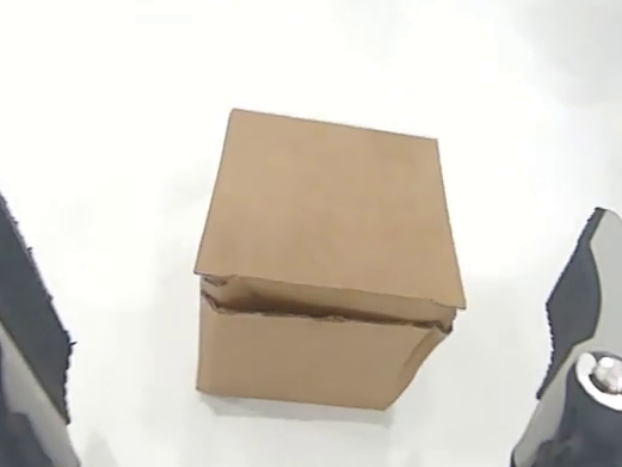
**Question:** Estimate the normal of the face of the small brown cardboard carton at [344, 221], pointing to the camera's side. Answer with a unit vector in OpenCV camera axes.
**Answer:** [0.17, -0.59, -0.79]

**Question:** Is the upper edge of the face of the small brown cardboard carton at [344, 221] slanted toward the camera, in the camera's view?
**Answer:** No.

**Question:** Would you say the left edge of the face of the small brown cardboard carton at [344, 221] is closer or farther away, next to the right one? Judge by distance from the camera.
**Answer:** Closer.

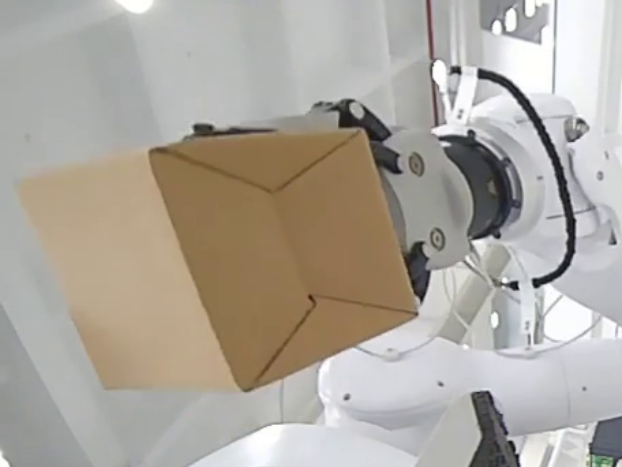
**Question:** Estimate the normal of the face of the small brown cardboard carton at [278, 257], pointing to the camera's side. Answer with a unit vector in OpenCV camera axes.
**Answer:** [0.62, -0.07, -0.78]

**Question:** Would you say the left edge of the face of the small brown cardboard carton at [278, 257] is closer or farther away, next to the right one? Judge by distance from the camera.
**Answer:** Closer.

